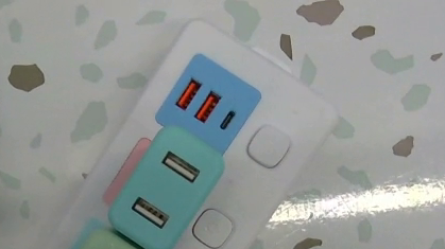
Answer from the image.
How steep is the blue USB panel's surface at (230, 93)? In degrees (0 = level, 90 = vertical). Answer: 2 degrees.
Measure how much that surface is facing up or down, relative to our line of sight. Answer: Up by 17 degrees.
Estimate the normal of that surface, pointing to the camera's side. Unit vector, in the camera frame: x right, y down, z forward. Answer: (0.05, -0.22, -0.97)
